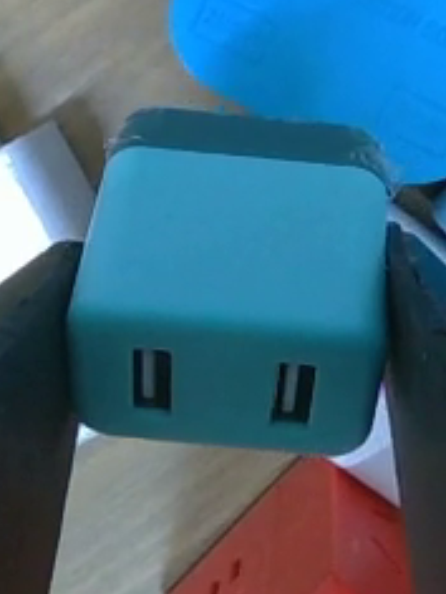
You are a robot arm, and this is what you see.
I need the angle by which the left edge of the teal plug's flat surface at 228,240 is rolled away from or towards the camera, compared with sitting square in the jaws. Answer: towards by 5°
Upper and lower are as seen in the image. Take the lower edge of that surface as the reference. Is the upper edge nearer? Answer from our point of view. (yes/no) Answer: no
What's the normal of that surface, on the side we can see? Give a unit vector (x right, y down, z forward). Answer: [0.04, -0.55, -0.83]
